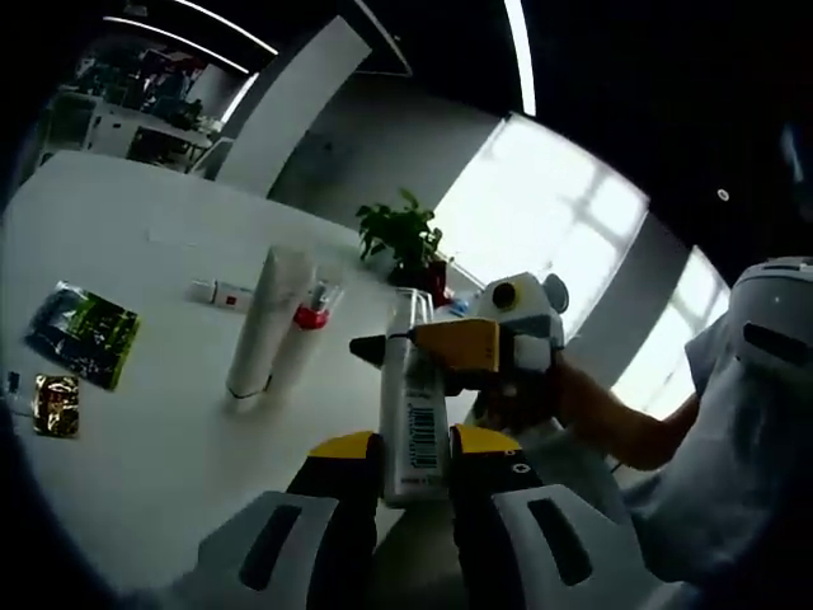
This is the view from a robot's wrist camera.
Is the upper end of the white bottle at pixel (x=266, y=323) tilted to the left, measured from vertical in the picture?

nope

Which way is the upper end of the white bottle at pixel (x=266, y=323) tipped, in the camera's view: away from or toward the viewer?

toward the viewer

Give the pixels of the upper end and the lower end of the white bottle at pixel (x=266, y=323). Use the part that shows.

(x=298, y=250) and (x=241, y=400)

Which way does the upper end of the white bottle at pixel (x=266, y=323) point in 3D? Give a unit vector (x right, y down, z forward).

x=0.53, y=-0.82, z=-0.23

